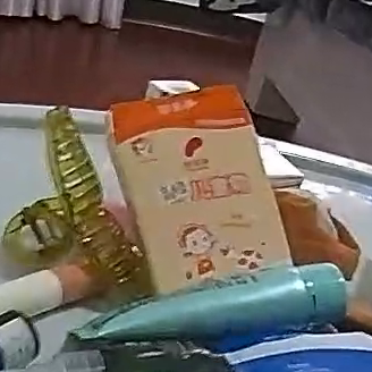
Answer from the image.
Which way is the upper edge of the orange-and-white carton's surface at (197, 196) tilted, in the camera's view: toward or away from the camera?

away

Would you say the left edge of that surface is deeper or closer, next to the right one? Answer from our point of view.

closer

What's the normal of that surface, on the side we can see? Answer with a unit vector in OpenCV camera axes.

[0.18, -0.28, -0.94]

